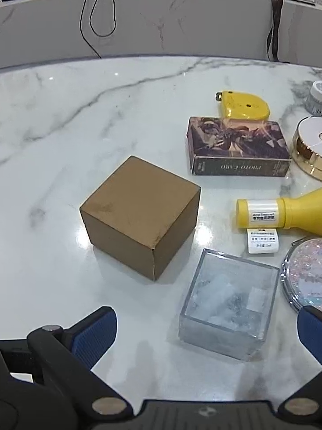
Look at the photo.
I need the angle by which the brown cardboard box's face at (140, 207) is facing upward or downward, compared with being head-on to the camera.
38° up
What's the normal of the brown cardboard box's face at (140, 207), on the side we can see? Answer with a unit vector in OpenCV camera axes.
[-0.02, -0.60, -0.80]
